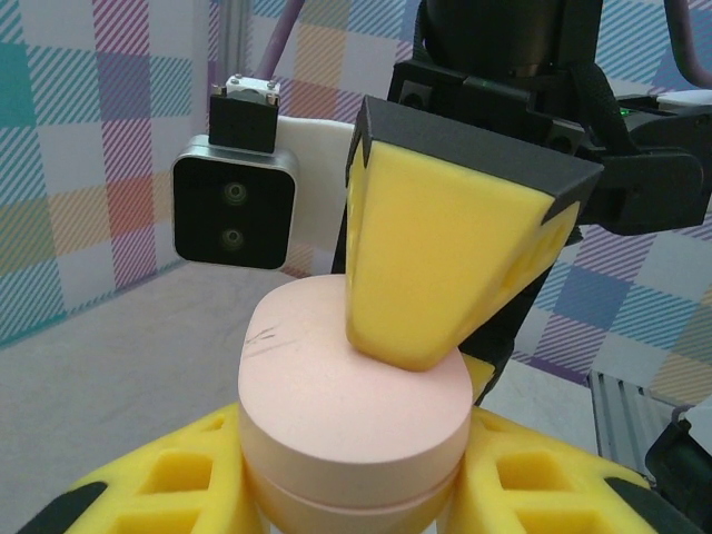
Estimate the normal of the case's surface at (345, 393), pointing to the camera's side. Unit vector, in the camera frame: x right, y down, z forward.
[0.06, -0.88, -0.47]
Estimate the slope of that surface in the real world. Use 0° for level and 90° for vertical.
7°
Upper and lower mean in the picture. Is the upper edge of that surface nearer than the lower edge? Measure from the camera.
No
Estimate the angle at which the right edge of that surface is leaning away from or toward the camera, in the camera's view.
4° away
